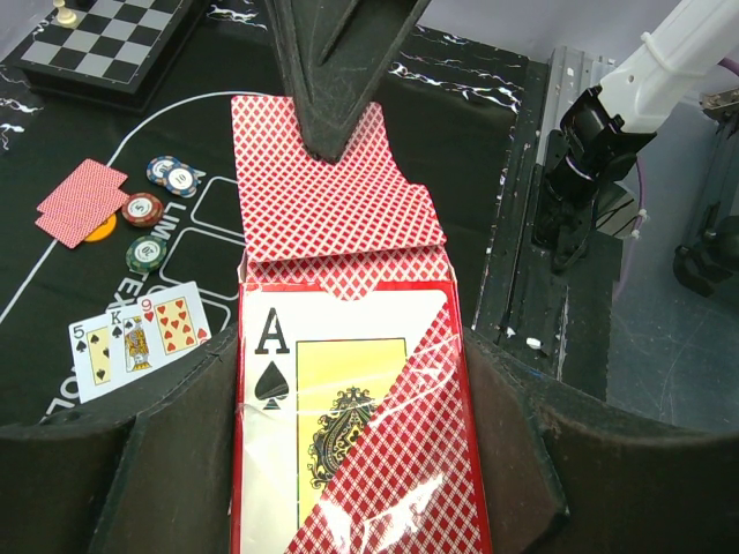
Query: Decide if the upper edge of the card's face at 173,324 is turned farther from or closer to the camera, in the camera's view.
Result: Farther from the camera
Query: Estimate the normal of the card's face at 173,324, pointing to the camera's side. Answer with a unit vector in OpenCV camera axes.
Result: [0.11, -0.44, -0.89]
